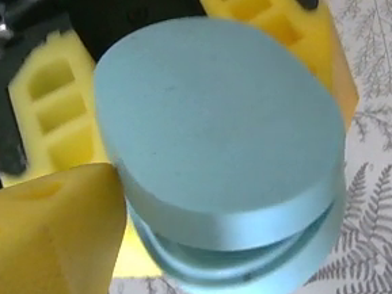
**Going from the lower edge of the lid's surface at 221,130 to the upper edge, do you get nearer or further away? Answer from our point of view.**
Further away.

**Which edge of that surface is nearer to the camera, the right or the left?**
Right.

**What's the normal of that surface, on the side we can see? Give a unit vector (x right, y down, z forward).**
x=-0.19, y=-0.54, z=-0.82

